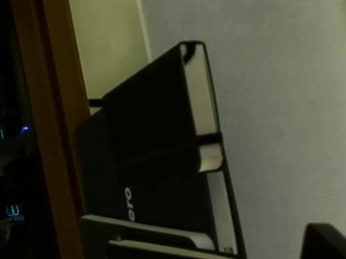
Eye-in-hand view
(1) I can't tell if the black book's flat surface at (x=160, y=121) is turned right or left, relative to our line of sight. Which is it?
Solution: Left
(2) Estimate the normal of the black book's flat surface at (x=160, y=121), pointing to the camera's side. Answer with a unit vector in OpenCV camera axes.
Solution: x=-0.86, y=0.12, z=-0.50
